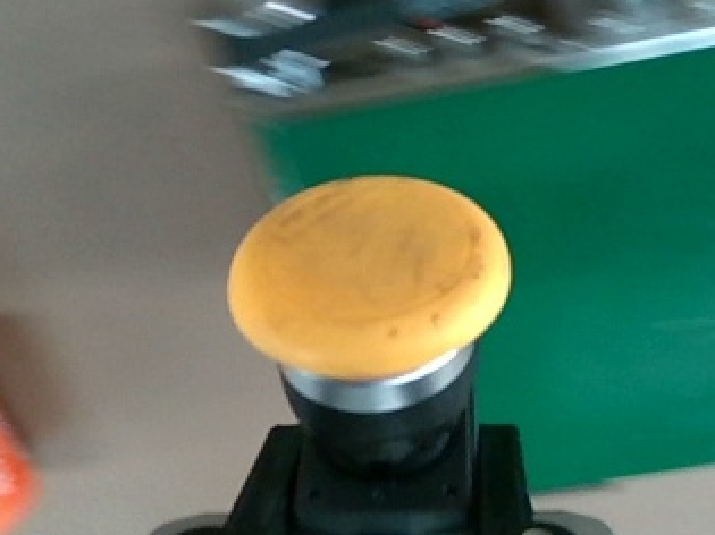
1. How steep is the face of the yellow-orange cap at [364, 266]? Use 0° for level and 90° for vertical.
81°
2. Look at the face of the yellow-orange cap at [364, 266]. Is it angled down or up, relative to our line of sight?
up
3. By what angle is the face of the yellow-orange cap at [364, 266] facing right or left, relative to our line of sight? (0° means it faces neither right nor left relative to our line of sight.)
11° left
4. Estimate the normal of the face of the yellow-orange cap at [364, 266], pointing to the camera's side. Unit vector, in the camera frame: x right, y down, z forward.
x=-0.14, y=-0.70, z=-0.70
